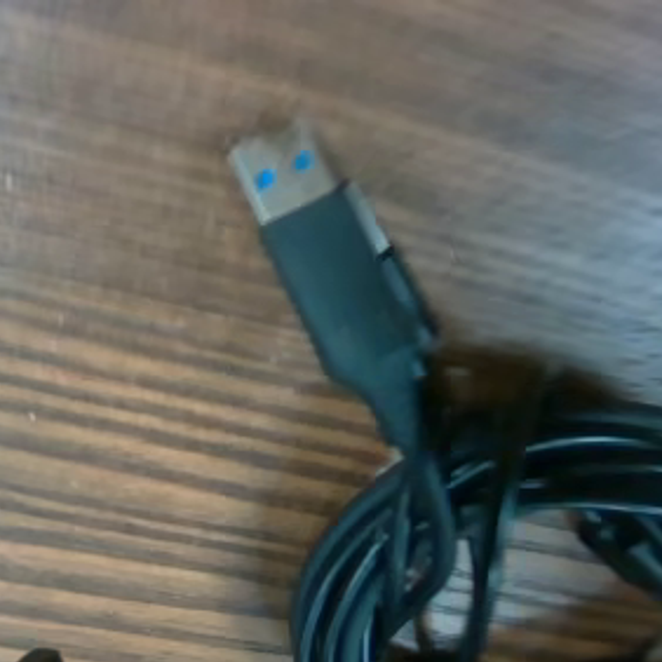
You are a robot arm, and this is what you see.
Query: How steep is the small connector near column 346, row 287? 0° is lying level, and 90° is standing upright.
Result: 8°
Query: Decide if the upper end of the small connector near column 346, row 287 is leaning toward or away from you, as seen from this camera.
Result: toward
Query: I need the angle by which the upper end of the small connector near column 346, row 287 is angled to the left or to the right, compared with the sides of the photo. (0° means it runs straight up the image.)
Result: 28° left
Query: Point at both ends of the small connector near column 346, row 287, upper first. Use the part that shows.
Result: column 261, row 127 and column 427, row 442
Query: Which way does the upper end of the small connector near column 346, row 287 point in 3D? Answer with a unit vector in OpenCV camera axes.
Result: [-0.47, -0.85, -0.24]
